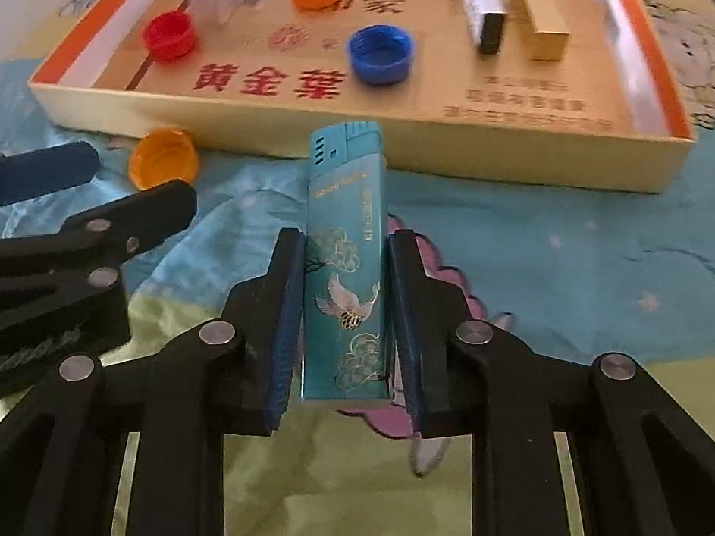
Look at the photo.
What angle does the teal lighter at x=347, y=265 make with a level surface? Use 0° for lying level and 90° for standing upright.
7 degrees
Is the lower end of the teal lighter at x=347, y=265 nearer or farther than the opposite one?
Nearer
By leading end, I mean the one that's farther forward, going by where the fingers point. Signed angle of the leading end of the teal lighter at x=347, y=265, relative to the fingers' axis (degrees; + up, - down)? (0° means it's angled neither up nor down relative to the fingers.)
40
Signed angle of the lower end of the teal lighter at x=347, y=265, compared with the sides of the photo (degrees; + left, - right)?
-1
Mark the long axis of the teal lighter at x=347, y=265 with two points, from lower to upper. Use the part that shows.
x=349, y=406 and x=345, y=122
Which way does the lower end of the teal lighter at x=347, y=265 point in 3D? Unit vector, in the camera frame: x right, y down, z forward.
(0.02, 0.95, -0.30)
